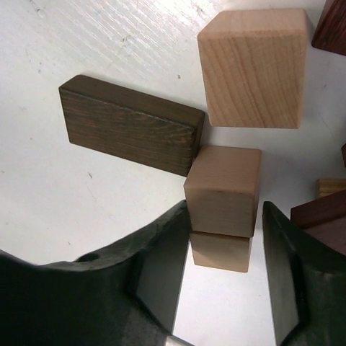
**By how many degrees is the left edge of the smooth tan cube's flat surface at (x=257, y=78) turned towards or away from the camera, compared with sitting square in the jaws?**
9° away

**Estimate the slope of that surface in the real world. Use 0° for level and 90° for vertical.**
1°

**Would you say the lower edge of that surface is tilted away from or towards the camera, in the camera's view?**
away

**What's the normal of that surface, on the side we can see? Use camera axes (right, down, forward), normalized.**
(-0.33, 0.63, -0.70)

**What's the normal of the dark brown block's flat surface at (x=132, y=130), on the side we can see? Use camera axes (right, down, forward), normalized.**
(-0.34, 0.63, -0.70)

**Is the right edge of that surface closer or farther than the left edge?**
closer

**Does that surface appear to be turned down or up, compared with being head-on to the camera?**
down

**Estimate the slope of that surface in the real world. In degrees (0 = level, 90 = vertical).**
1°

